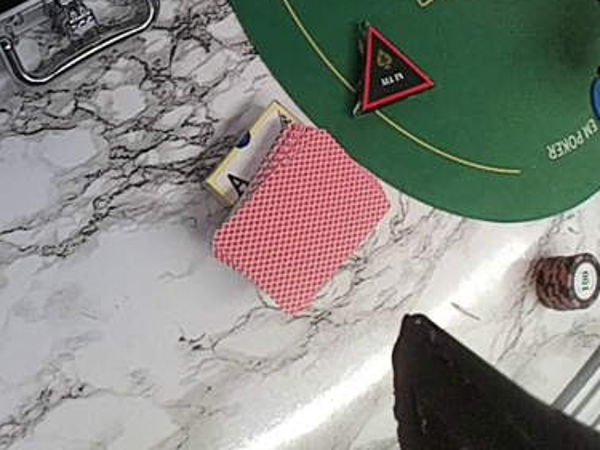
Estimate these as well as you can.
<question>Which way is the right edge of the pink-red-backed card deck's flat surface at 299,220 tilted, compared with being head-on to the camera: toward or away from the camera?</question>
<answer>Away.</answer>
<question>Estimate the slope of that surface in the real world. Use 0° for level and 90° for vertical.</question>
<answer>1 deg.</answer>
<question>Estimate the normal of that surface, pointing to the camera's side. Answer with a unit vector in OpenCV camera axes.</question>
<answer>[0.32, -0.06, -0.95]</answer>
